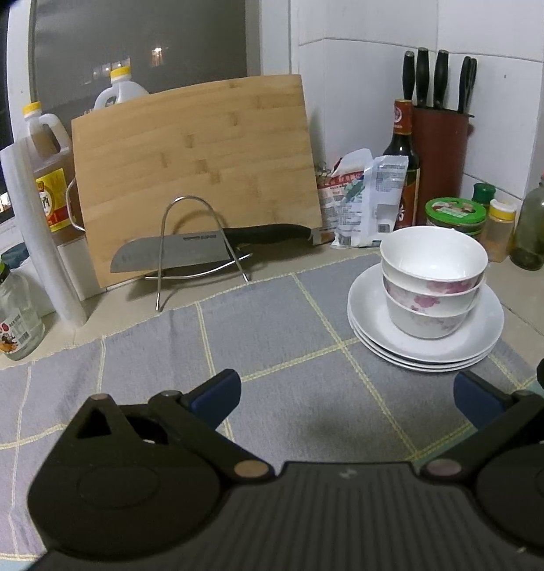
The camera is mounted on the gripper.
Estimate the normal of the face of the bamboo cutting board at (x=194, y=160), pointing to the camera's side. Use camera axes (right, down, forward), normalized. (0.31, 0.21, -0.92)
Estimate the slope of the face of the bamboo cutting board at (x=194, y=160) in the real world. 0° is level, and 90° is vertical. 71°
